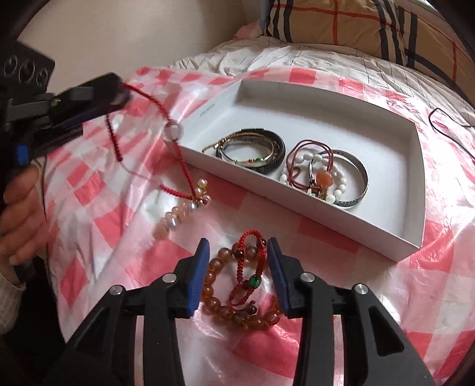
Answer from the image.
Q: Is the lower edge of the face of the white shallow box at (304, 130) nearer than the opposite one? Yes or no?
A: yes
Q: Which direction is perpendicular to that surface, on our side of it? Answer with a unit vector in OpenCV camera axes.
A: x=-0.23, y=-0.56, z=-0.80
